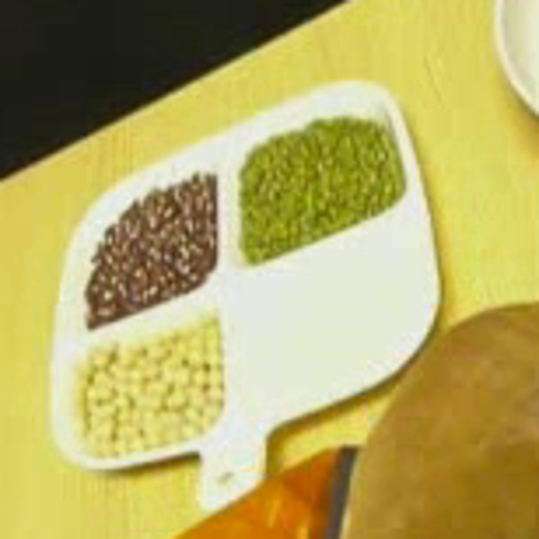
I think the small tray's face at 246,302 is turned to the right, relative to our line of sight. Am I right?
no
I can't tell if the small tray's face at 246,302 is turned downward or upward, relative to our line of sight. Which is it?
upward
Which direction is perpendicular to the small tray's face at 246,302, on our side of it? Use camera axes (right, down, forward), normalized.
[-0.53, -0.55, -0.65]
